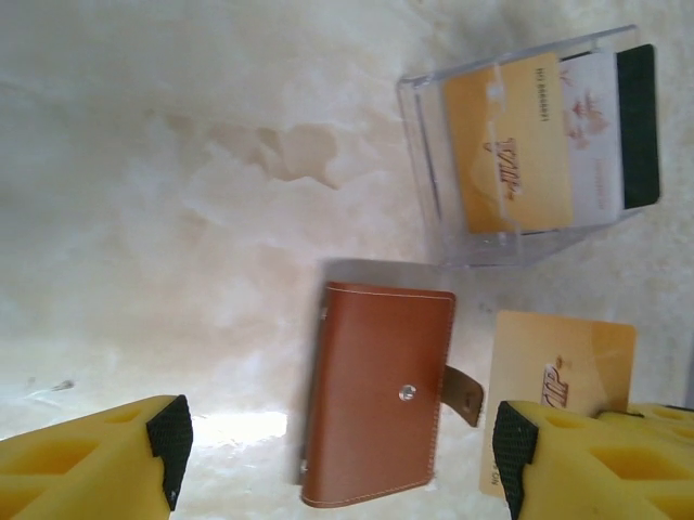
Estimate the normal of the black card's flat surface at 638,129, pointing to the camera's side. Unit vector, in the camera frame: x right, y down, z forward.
[0.28, 0.17, -0.95]
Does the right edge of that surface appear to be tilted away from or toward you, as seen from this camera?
Away.
